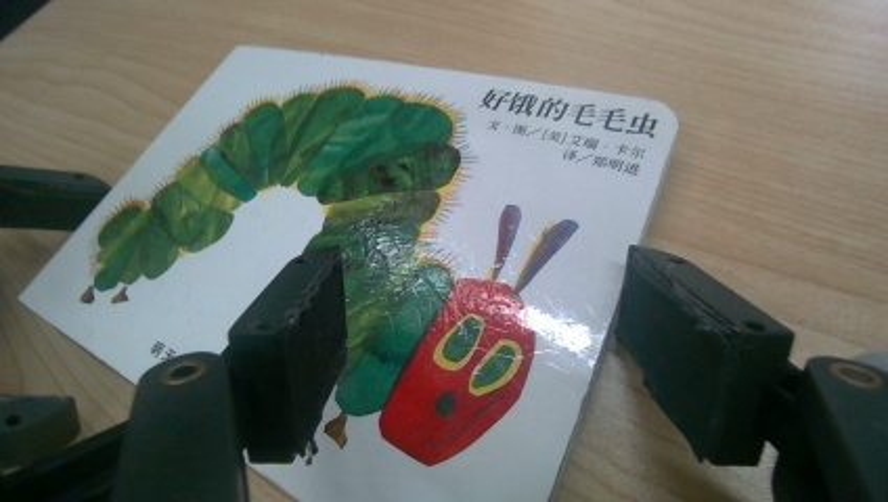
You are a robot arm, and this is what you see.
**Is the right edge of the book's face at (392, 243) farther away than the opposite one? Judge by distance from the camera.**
No.

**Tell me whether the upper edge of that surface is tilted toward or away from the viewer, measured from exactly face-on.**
Away.

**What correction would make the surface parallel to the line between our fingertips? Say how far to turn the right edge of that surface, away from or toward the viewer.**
Turn it 15 degrees away from the viewer.

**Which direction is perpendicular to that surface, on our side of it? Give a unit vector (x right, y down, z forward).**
(-0.24, -0.46, -0.86)

